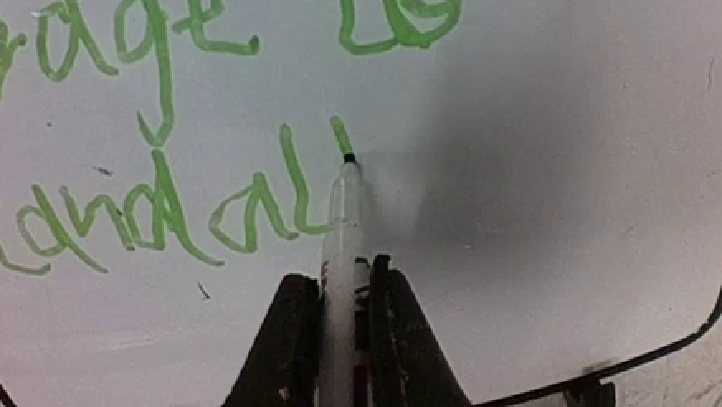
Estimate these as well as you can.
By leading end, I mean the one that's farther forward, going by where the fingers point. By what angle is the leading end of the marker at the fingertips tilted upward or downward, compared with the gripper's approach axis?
Downward by 19°.

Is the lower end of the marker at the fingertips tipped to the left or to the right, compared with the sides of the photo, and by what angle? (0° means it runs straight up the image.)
To the left by 1°.

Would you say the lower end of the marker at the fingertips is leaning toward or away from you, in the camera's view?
Toward me.

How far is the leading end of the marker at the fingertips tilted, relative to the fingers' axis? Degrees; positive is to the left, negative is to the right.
-1

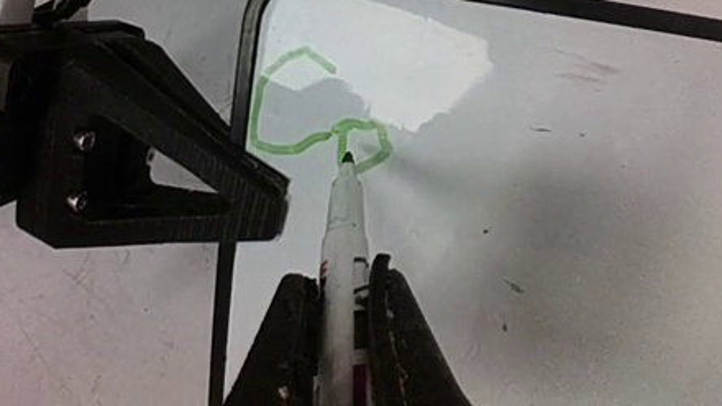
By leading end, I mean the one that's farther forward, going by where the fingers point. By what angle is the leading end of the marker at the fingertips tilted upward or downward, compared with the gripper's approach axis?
Downward by 13°.

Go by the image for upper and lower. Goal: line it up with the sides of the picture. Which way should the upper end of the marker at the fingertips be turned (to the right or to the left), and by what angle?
Turn it to the left by 1°.

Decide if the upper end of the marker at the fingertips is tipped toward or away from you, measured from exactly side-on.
Away from me.

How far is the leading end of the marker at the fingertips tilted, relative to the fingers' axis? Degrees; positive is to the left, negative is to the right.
-1

